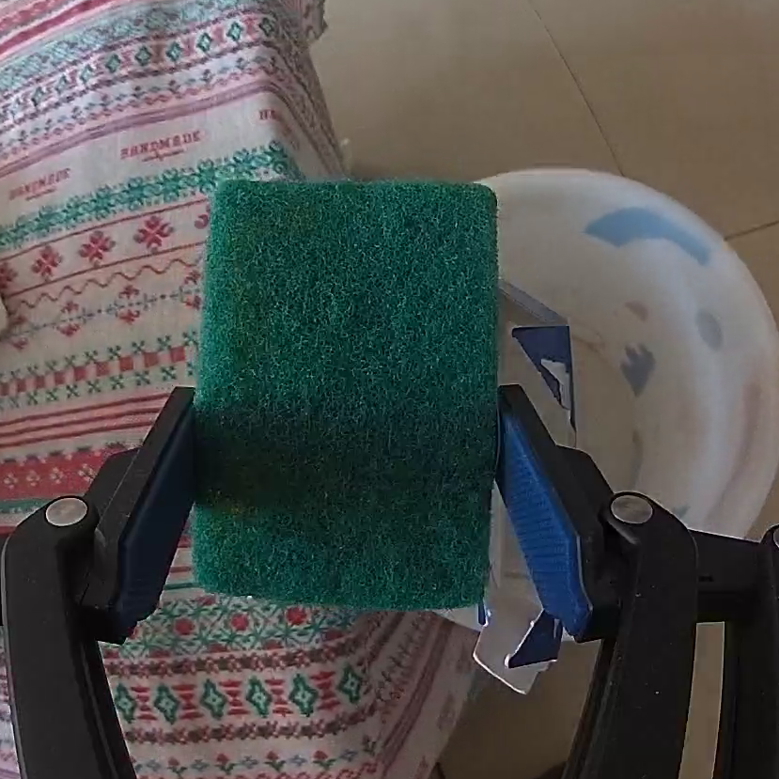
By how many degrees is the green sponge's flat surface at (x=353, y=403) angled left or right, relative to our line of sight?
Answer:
5 deg left
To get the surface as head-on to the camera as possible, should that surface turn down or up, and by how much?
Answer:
turn it 4 deg up
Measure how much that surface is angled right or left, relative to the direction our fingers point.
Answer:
6 deg left
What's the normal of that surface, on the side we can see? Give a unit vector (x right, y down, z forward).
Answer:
[-0.02, 0.04, -1.00]
